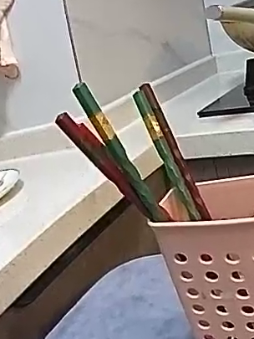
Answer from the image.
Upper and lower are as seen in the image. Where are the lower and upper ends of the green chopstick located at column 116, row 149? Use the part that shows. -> column 157, row 213 and column 77, row 84
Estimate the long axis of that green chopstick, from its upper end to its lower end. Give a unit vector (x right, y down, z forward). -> (0.52, 0.81, 0.28)
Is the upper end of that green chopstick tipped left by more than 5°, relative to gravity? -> Yep
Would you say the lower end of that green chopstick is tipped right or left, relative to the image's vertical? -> Right
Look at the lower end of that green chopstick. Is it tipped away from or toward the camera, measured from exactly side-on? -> Away
